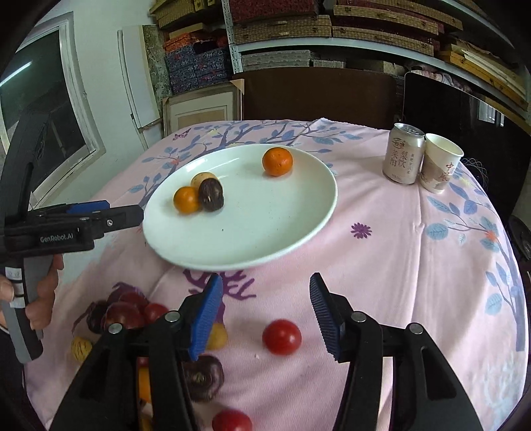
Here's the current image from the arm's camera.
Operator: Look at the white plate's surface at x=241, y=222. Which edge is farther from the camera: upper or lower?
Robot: the upper edge
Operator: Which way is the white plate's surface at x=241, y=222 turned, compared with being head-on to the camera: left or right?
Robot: left
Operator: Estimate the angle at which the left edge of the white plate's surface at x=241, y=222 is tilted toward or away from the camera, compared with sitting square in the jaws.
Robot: 6° away from the camera
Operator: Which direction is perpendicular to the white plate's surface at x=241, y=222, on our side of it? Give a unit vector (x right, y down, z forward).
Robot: x=-0.11, y=-0.74, z=-0.66
